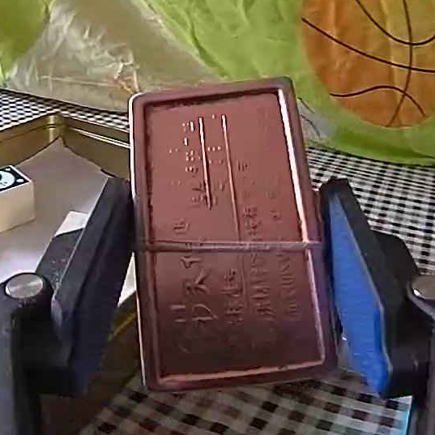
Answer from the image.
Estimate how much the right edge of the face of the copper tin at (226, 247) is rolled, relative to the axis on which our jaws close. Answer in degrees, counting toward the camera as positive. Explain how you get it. Normal (right, down, forward): x=-0.04, y=-0.23, z=-0.97
Line between the fingertips: x=1.00, y=0.00, z=-0.01
Result: 2
